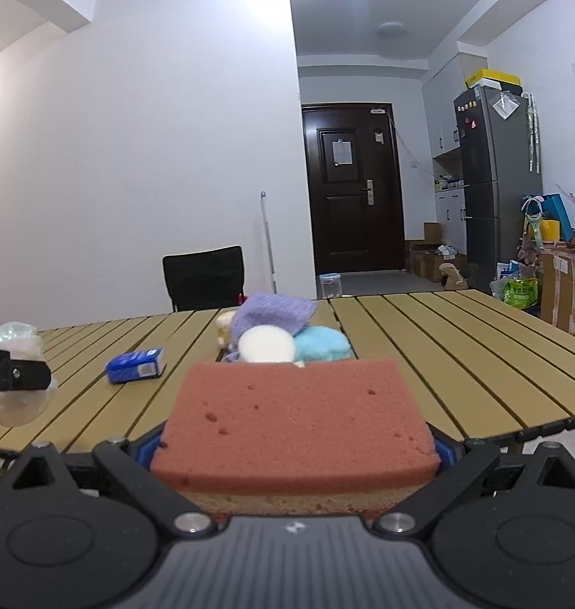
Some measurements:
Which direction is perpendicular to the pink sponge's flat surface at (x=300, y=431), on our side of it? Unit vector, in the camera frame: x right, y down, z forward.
[-0.01, -0.90, -0.44]
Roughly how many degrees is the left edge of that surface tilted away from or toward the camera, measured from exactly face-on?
toward by 1°
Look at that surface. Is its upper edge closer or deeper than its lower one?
deeper
